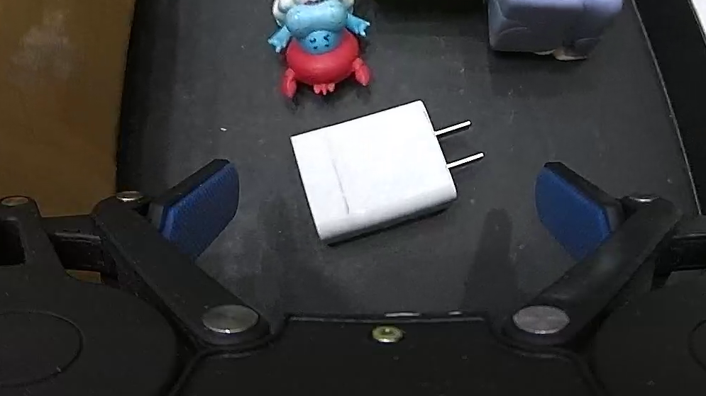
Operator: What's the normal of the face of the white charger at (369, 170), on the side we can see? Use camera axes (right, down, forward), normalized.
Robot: (-0.04, -0.16, -0.99)
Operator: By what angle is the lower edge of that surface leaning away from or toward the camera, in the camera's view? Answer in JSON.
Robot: {"direction": "toward", "degrees": 12}
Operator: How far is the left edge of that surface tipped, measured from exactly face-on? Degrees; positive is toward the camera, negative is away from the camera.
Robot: -1
